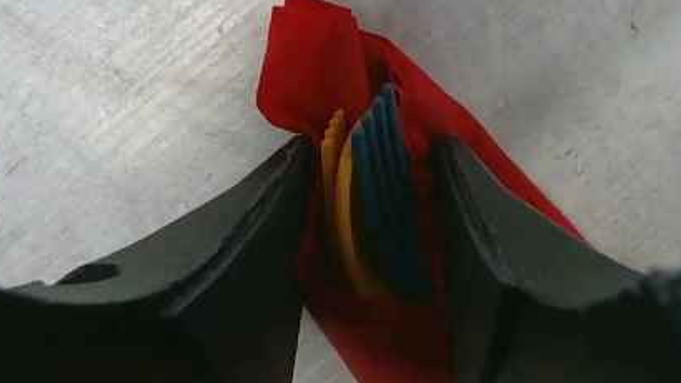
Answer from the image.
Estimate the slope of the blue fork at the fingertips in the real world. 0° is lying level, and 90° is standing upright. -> 9 deg
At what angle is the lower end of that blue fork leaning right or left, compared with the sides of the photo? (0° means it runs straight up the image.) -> right by 8 deg
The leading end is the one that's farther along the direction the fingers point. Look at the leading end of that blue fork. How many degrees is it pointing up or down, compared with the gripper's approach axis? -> up by 40 deg
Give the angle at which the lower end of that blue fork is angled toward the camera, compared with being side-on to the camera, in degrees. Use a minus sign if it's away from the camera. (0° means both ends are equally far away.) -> -11
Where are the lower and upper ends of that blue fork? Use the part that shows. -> [405, 306] and [375, 86]
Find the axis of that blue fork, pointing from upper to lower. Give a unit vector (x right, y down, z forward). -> [0.14, 0.97, 0.17]
